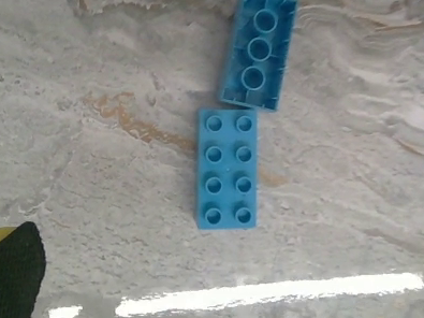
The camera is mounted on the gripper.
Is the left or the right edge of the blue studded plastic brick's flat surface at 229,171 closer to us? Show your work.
Normal (right, down, forward): [0.13, 0.10, -0.99]
Result: left
